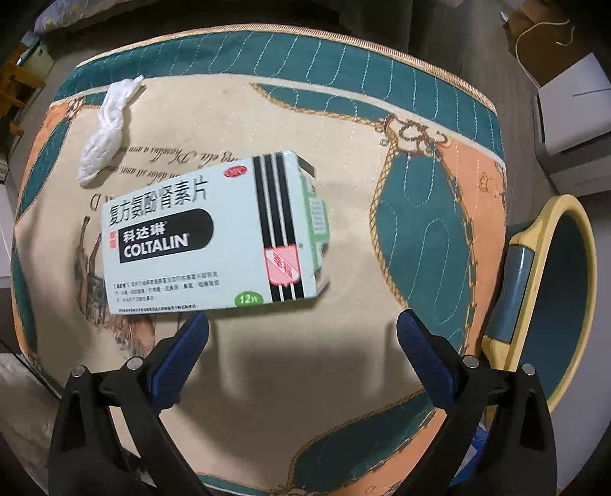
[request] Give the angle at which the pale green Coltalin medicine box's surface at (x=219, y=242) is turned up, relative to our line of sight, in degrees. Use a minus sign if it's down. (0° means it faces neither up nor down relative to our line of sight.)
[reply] 2
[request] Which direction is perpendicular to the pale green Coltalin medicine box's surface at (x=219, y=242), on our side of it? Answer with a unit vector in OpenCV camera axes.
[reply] [0.02, -0.01, -1.00]
